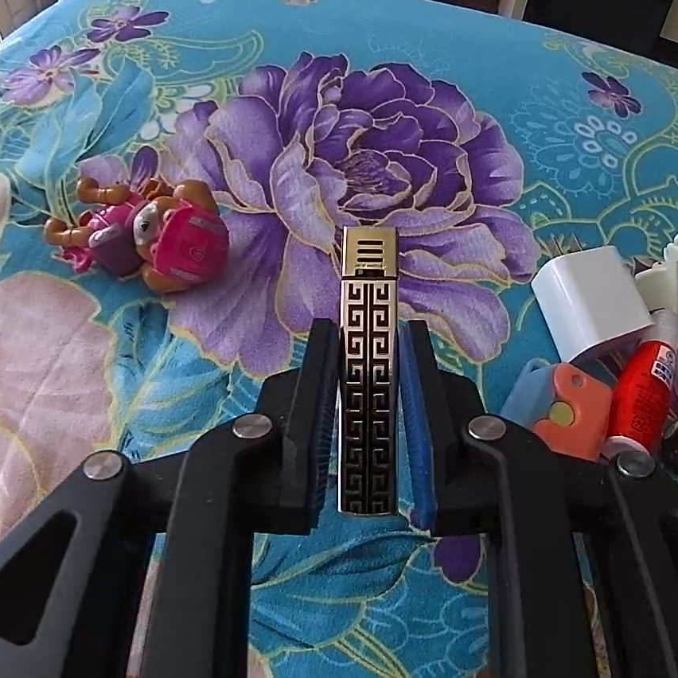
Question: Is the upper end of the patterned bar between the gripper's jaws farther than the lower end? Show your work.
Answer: Ends: upper <366, 227>; lower <369, 515>
Axis, lower to upper (right, down, forward): [0.01, -0.95, 0.30]
Result: Yes

